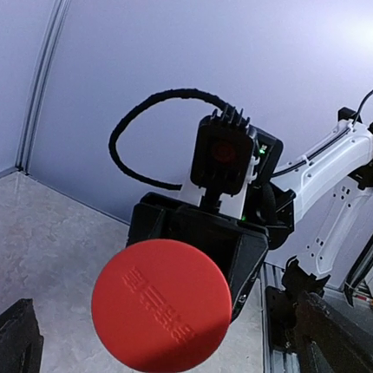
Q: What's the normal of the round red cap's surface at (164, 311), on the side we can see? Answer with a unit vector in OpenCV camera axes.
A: x=-0.05, y=-0.30, z=-0.95
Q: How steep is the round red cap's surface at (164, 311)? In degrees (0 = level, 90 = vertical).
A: 55°
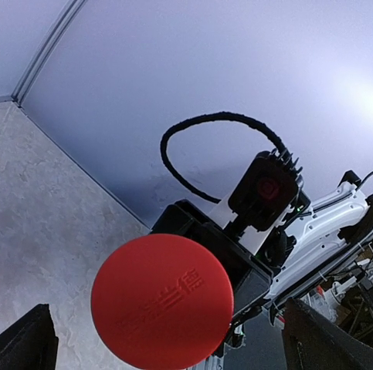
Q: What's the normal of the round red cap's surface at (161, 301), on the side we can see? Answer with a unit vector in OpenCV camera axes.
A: x=0.09, y=-0.29, z=-0.95
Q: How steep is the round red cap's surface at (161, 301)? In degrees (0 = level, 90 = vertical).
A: 55°
